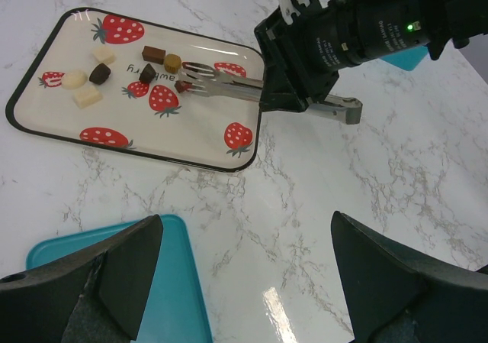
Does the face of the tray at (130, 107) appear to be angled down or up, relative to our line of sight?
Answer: Up.
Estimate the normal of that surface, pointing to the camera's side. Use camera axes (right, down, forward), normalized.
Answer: (0.18, -0.44, -0.88)
